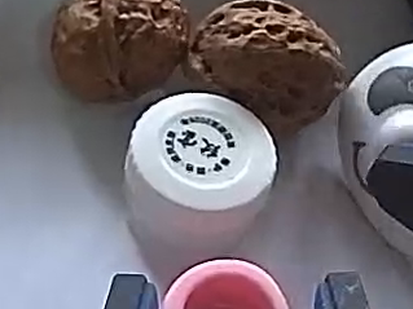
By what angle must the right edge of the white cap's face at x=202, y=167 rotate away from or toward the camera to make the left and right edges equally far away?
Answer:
turn it 11 degrees toward the camera
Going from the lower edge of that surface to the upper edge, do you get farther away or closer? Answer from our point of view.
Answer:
farther away
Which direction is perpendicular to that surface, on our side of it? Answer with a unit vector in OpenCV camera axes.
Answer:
(0.16, -0.54, -0.83)
